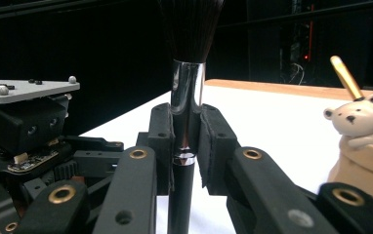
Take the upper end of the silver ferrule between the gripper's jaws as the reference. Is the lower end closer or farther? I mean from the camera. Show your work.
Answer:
Ends: lower (186, 165); upper (186, 60)
Axis, upper to lower (right, down, forward): [0.00, 0.94, 0.35]
Result: farther
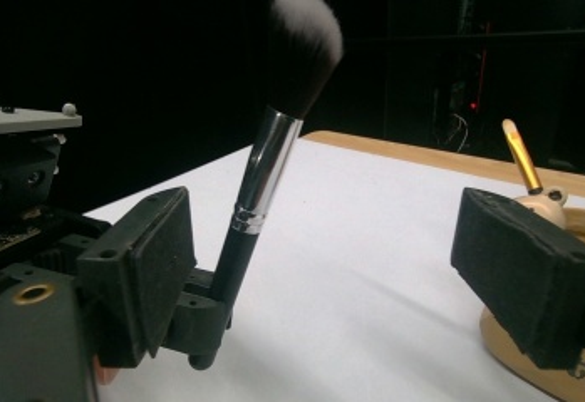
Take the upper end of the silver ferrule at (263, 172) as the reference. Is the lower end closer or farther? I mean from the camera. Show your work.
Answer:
Ends: lower (243, 231); upper (284, 113)
Axis, upper to lower (right, down, forward): [-0.34, 0.89, 0.31]
Result: farther
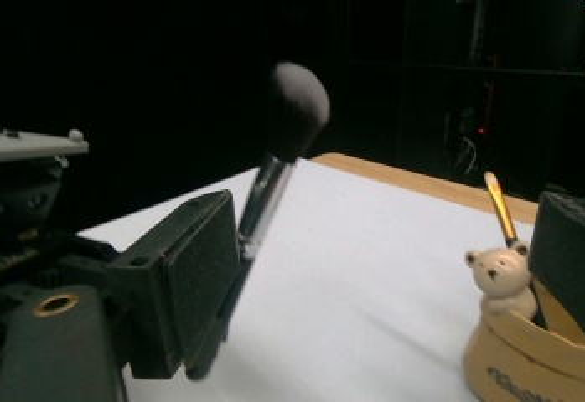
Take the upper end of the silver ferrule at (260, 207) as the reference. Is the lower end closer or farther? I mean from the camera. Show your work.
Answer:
Ends: lower (241, 258); upper (279, 158)
Axis, upper to lower (right, down, forward): [-0.36, 0.90, 0.26]
Result: farther
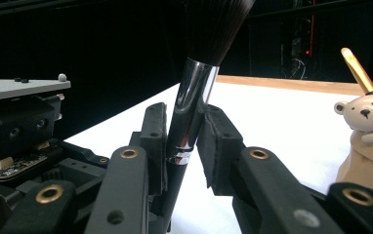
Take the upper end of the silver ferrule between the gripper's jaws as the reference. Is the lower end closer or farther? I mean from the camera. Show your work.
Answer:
Ends: lower (174, 163); upper (203, 62)
Axis, upper to lower (right, down, forward): [-0.26, 0.91, 0.31]
Result: farther
